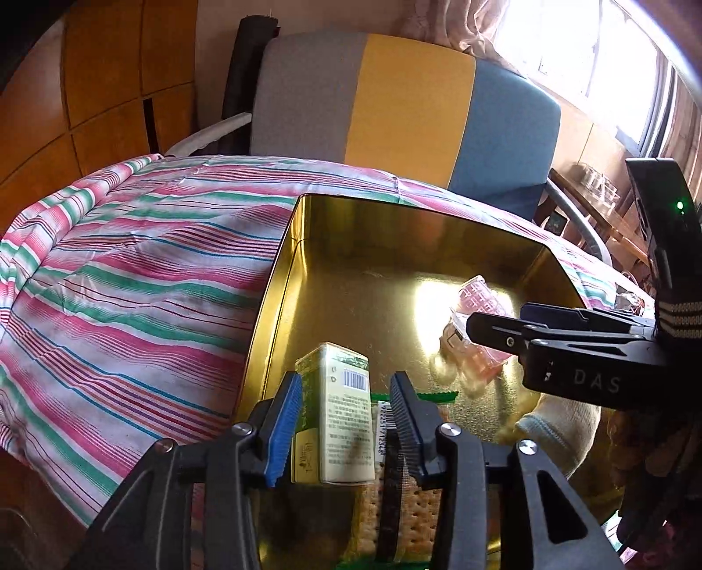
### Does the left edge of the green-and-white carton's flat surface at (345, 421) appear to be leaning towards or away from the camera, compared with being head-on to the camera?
towards

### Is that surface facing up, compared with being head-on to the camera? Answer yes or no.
yes

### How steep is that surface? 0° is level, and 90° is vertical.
28°

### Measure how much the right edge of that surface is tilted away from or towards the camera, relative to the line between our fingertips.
away by 33°

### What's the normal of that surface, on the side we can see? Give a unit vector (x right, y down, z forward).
[0.56, -0.59, -0.58]

